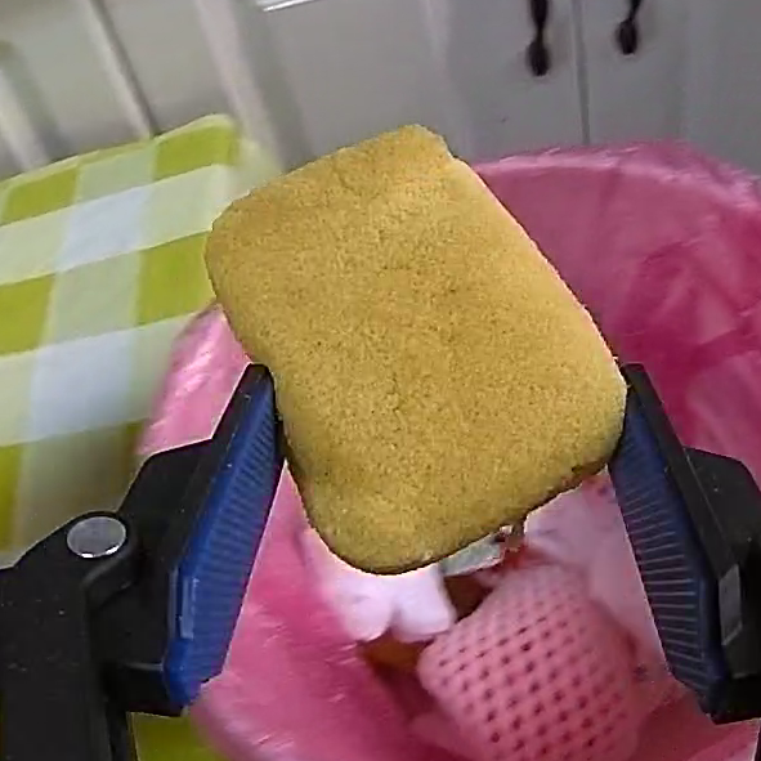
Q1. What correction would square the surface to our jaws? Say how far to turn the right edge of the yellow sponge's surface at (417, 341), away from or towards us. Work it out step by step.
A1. Normal (right, down, forward): (-0.17, -0.36, -0.92)
Line between the fingertips: (1.00, 0.01, -0.07)
Result: turn it away from us by 6°

